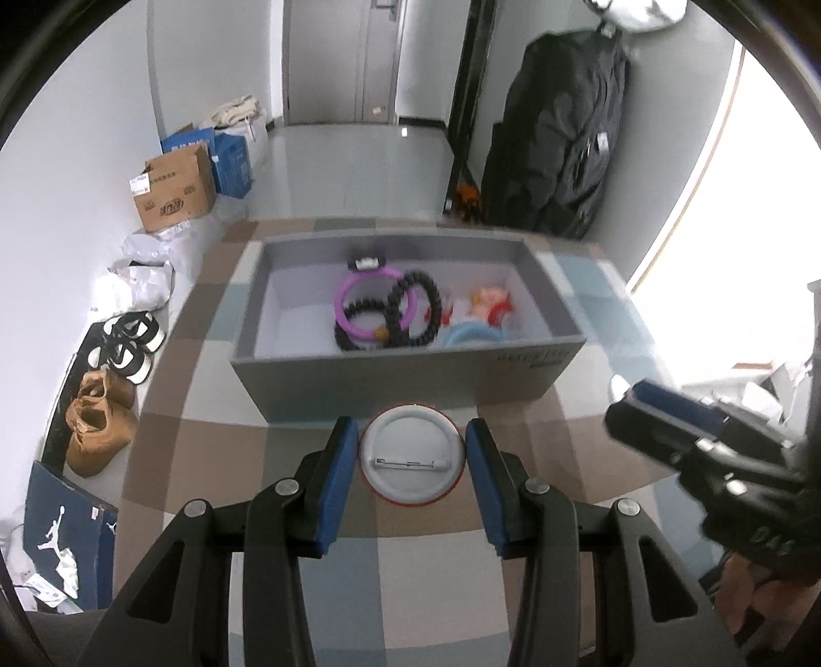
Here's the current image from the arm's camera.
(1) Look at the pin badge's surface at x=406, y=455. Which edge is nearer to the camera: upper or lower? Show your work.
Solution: Normal (right, down, forward): x=-0.02, y=-0.54, z=-0.84
Result: lower
